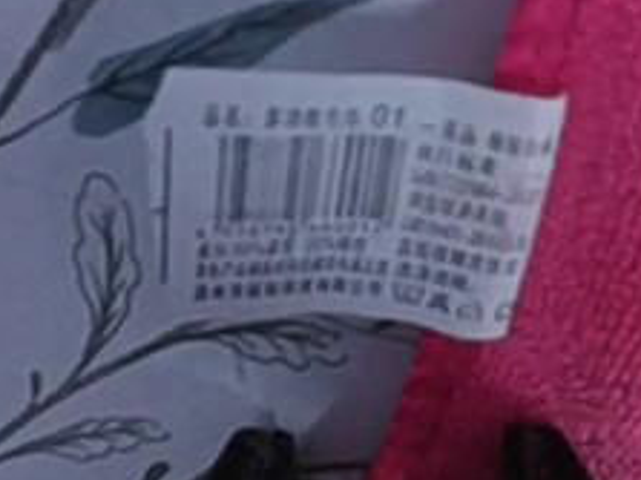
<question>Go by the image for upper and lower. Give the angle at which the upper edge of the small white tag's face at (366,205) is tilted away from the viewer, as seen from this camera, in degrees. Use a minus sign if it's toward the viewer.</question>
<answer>-28</answer>
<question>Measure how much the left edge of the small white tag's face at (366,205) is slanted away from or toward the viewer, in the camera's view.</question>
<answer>away from the viewer by 13°</answer>
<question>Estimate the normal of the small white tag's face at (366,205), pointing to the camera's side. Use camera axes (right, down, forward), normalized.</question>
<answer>[-0.25, 0.48, -0.84]</answer>
